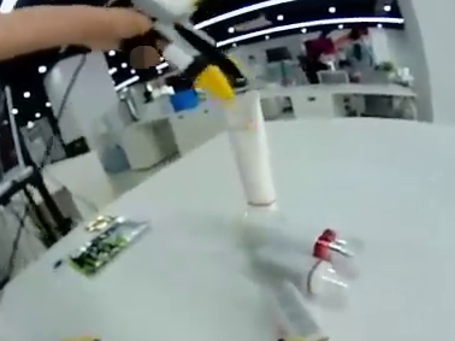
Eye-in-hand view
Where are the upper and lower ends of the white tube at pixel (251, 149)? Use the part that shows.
(241, 93) and (259, 206)

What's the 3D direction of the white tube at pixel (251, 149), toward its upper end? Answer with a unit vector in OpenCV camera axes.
(-0.17, -0.94, -0.29)

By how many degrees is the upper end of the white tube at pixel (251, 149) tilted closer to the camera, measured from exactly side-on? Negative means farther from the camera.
14

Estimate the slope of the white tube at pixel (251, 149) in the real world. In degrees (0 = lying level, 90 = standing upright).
86 degrees

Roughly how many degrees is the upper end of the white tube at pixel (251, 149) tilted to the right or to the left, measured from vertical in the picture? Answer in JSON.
{"direction": "left", "degrees": 9}

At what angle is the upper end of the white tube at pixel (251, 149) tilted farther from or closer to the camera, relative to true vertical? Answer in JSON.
{"direction": "farther", "degrees": 2}

